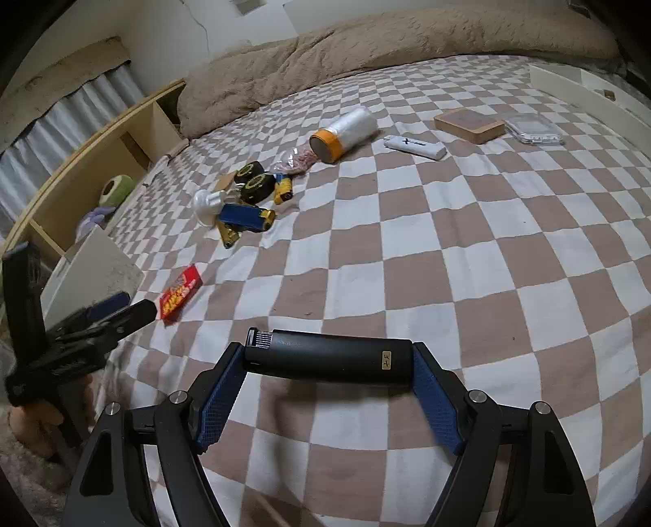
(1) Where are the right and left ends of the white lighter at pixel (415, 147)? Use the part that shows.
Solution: (446, 155) and (384, 140)
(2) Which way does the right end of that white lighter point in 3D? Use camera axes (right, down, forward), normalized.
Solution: x=0.58, y=0.45, z=-0.68
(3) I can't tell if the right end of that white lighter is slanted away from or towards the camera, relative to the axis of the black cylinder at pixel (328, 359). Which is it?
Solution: Towards the camera.
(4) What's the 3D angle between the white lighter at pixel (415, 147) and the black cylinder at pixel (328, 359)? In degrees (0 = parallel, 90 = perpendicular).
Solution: 49°.
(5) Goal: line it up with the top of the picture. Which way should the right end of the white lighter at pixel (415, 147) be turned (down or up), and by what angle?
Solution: Turn it 13° up.
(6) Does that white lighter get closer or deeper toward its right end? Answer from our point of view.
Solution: Closer.
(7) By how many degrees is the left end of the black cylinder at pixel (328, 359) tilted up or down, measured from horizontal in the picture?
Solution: 4° up.
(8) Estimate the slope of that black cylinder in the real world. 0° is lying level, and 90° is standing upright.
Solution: 20°.
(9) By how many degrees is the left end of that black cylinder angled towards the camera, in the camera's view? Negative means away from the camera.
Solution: -4
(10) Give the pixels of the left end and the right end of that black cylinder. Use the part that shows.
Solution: (244, 350) and (413, 362)
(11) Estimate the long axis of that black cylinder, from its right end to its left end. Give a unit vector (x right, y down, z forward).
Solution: x=-0.99, y=-0.05, z=0.09
